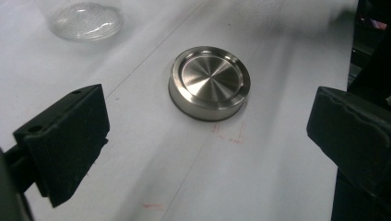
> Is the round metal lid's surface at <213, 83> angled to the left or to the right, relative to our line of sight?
To the right.
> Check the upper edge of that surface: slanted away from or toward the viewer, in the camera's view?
Away from the viewer.
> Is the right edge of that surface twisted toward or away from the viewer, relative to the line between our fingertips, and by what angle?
Away from the viewer by 8°.
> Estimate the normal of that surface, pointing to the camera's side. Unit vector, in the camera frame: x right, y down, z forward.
[0.14, -0.48, -0.87]
